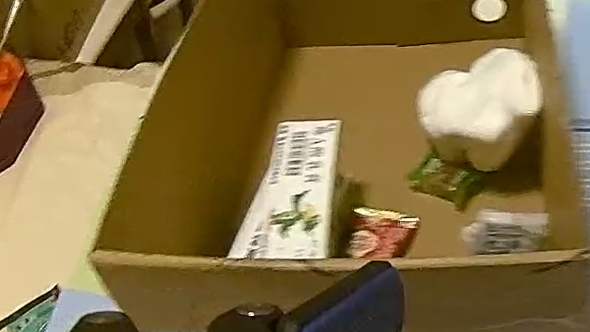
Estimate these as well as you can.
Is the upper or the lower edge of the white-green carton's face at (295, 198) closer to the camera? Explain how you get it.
Normal (right, down, forward): (-0.21, -0.71, -0.67)
Result: lower

